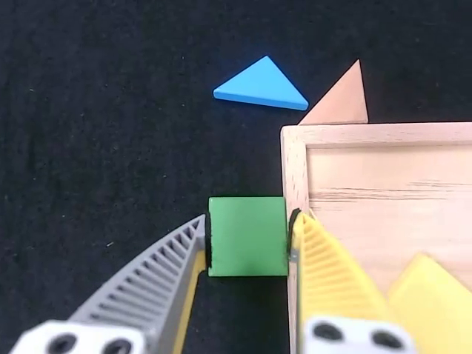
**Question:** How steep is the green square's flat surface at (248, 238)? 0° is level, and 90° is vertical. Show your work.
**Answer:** Normal (right, down, forward): x=0.01, y=-0.11, z=-0.99
Up: x=0.01, y=-0.21, z=-0.98
Result: 6 degrees

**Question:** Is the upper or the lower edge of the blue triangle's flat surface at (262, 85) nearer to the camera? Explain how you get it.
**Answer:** Normal (right, down, forward): x=-0.01, y=-0.20, z=-0.98
Result: lower

